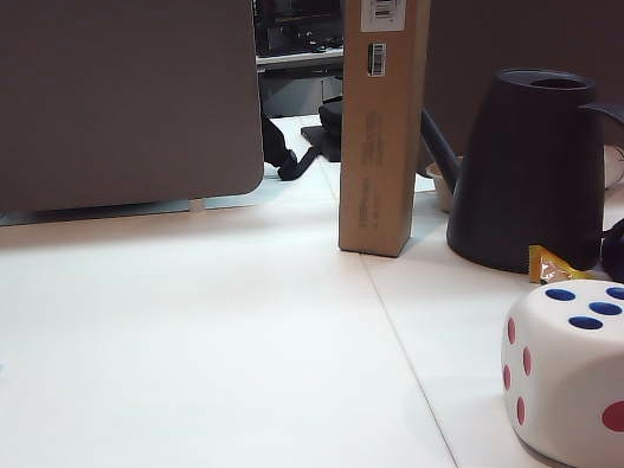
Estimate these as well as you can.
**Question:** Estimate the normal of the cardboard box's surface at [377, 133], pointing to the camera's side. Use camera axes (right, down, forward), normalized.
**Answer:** x=-0.35, y=0.34, z=-0.87

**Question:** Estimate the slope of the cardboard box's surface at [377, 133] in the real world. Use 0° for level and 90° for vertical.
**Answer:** 89°

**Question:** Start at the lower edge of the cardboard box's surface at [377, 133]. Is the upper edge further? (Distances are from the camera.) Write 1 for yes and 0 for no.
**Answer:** 0

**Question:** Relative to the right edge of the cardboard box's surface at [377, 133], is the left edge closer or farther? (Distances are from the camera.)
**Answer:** Farther

